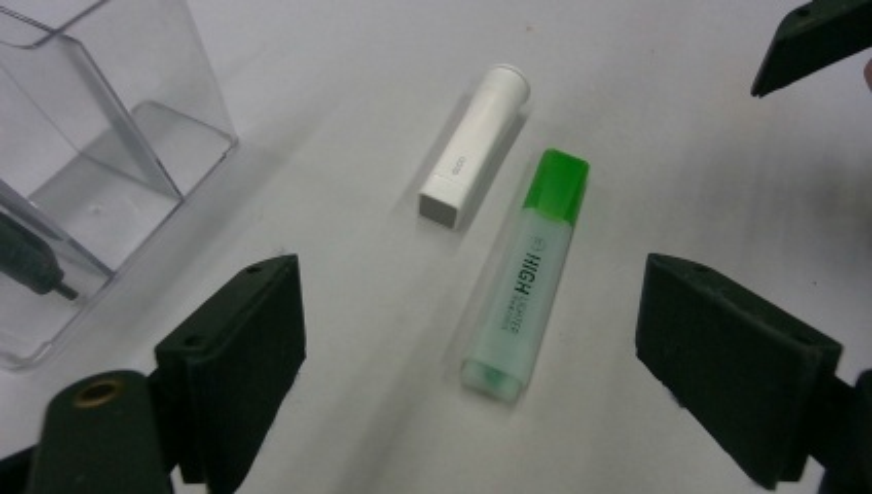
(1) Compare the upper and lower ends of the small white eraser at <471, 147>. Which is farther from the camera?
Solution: The upper end.
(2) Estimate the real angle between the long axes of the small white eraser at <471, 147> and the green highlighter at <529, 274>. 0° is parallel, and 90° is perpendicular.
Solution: 4 degrees.
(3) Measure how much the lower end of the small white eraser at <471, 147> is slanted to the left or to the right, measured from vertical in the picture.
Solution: 28 degrees to the left.
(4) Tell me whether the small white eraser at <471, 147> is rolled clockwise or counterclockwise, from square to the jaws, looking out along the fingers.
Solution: Clockwise.
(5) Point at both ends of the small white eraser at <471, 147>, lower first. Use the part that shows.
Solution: <432, 221> and <514, 67>
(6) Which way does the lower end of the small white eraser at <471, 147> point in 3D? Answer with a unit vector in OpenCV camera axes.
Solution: x=-0.41, y=0.80, z=-0.44
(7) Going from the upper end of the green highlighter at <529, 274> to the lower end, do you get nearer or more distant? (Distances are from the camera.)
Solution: Nearer.
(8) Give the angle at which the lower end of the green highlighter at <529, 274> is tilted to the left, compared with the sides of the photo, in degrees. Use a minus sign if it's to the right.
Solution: 18
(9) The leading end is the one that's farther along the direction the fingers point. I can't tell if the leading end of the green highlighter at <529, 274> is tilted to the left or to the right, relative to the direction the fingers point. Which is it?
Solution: To the right.
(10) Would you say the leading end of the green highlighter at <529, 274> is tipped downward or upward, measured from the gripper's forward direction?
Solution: Upward.
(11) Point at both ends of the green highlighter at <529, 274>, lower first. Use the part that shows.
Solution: <489, 394> and <569, 153>
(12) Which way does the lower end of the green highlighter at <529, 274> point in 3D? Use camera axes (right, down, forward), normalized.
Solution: x=-0.37, y=0.79, z=-0.49
